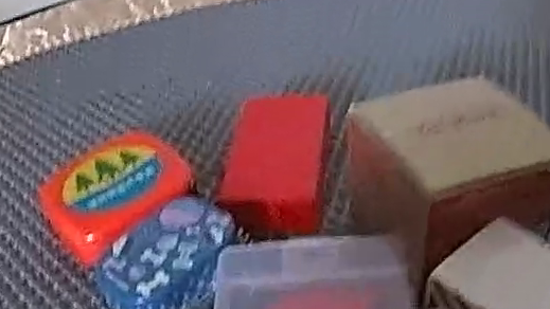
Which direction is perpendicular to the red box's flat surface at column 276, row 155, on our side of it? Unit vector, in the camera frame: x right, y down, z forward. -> x=-0.05, y=-0.78, z=-0.63
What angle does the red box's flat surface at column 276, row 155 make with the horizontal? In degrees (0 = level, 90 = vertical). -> 1°
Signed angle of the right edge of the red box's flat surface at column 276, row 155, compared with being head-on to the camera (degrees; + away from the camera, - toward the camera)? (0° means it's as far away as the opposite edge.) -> -4
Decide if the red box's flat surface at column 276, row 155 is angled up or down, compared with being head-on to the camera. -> Up
